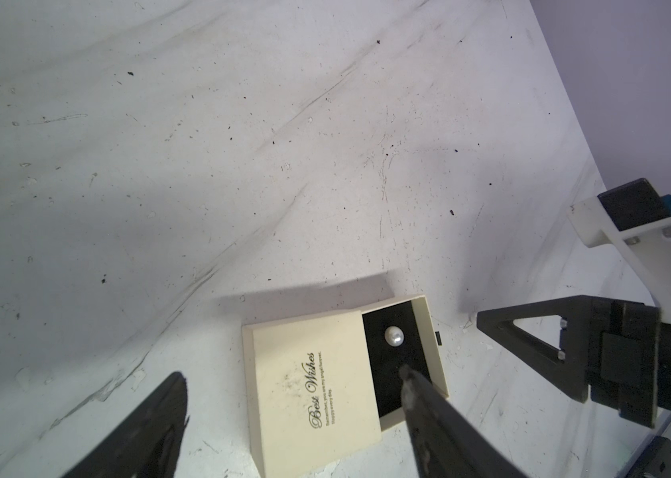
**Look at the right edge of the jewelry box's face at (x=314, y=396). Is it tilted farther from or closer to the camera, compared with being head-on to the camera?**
Farther from the camera.

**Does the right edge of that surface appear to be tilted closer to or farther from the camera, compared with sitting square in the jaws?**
Farther from the camera.

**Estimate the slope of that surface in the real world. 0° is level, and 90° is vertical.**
0°.

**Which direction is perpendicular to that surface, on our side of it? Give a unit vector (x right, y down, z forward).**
(0.47, -0.23, -0.85)

